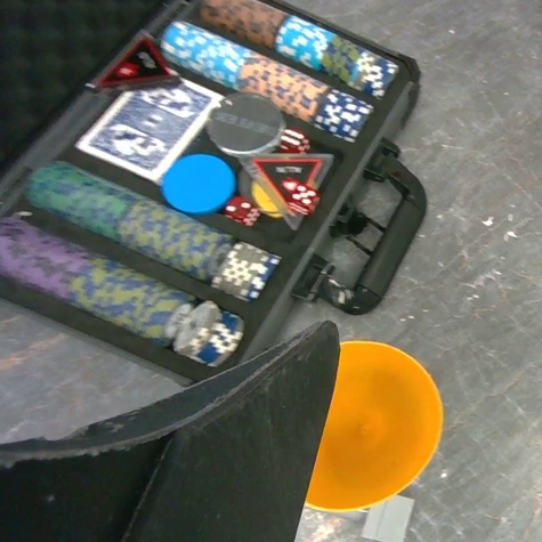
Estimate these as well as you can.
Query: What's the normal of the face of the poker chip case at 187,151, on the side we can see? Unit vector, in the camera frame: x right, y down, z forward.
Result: (-0.18, -0.32, -0.93)
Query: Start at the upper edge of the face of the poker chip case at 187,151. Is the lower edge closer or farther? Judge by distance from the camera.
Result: Closer.
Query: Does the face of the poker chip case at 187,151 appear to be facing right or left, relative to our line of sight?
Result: Left.
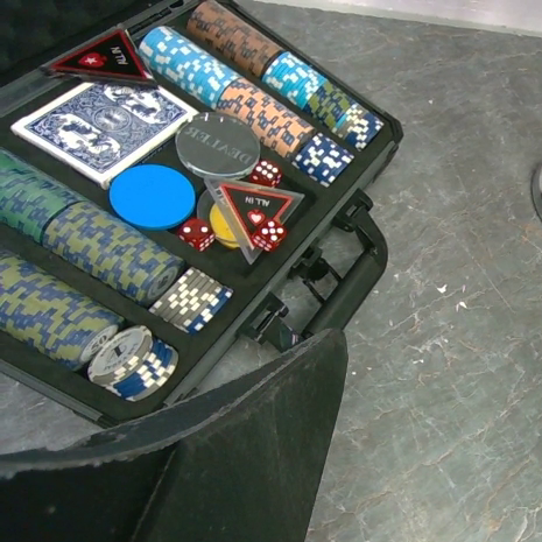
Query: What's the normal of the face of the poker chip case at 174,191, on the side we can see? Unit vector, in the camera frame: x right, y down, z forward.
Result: (0.10, -0.38, -0.92)
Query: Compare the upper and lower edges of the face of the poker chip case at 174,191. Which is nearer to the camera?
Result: Lower.
